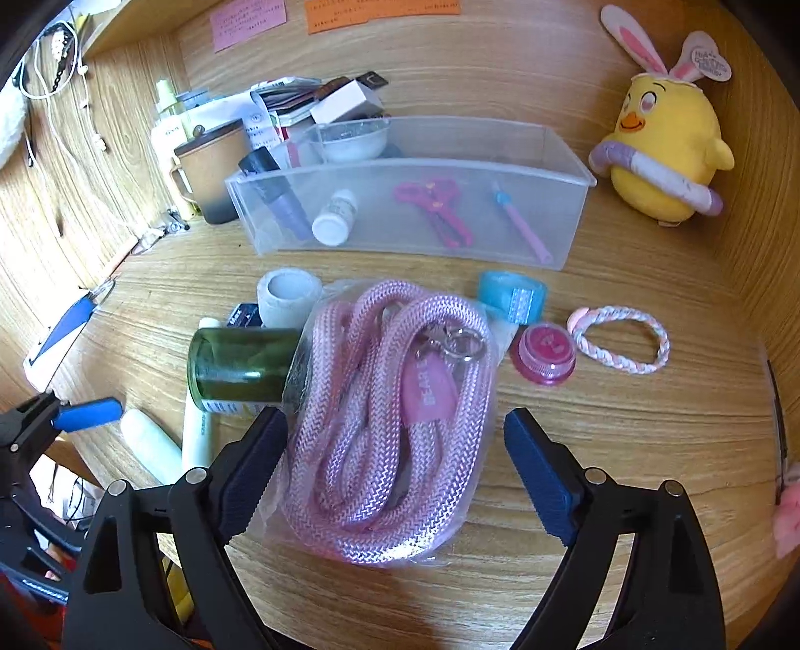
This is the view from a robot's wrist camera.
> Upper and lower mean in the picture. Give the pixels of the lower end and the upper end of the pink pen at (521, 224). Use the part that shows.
(549, 264) and (491, 185)
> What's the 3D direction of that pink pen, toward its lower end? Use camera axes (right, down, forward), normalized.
(0.71, 0.54, 0.45)
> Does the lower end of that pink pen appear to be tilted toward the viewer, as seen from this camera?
no
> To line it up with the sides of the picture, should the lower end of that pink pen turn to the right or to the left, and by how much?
turn it 37 deg to the left
